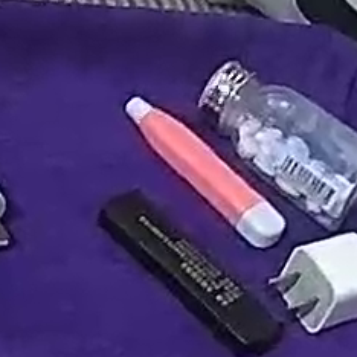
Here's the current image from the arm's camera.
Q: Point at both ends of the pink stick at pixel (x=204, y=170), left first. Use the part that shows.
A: (x=128, y=101) and (x=279, y=241)
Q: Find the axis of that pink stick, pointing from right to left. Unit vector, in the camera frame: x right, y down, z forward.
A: [-0.66, -0.62, 0.43]
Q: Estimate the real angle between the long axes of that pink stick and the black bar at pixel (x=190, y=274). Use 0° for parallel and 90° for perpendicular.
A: 5 deg
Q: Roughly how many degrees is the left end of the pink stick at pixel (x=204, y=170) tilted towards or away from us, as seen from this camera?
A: 25 deg away
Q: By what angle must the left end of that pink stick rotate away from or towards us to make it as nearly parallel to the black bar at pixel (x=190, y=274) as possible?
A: turn it 4 deg towards us
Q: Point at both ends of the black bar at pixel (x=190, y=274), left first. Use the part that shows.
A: (x=109, y=199) and (x=269, y=350)
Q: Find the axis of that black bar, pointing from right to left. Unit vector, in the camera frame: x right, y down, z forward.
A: [-0.70, -0.61, 0.36]
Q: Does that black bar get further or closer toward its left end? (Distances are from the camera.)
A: further
